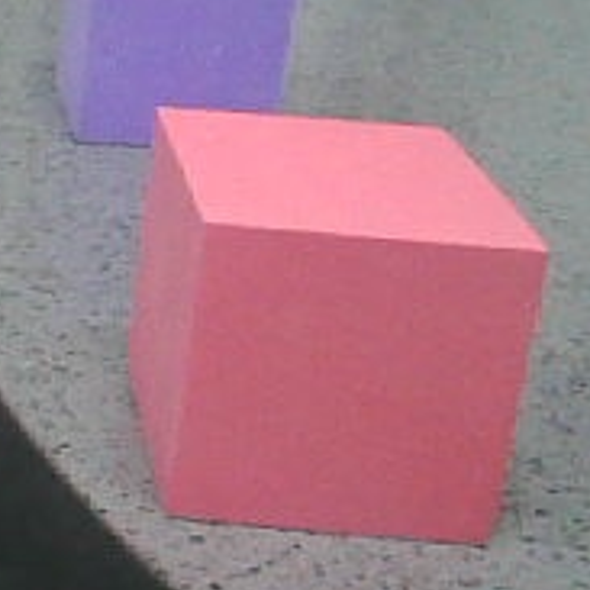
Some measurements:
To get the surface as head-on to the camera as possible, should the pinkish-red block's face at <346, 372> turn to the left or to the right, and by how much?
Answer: turn it left by 13°
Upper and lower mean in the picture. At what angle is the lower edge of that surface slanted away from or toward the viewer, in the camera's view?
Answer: away by 30°
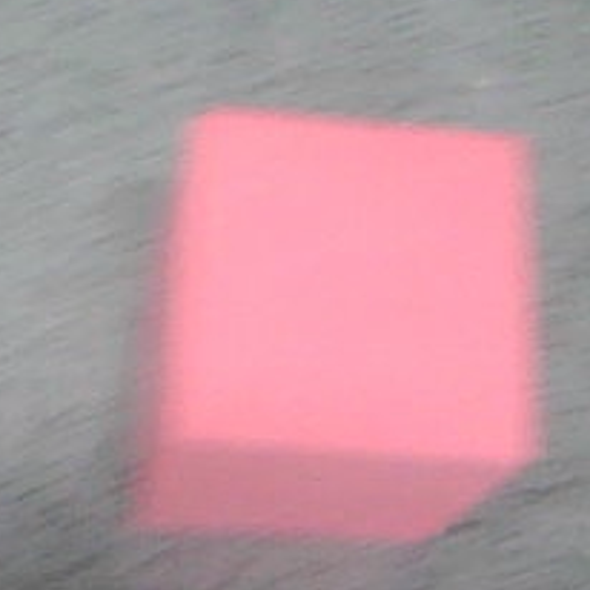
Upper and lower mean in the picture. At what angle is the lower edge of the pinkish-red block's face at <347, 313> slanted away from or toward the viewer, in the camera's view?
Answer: toward by 22°
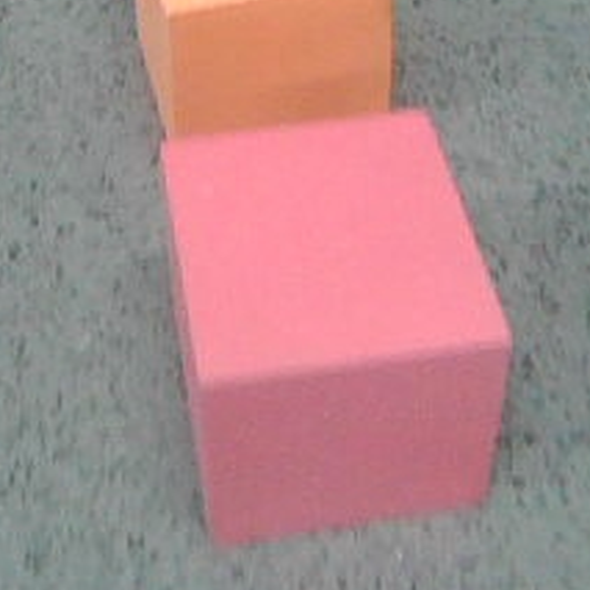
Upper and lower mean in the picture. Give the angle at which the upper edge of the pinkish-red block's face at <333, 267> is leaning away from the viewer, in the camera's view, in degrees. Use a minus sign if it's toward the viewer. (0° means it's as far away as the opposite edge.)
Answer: 37
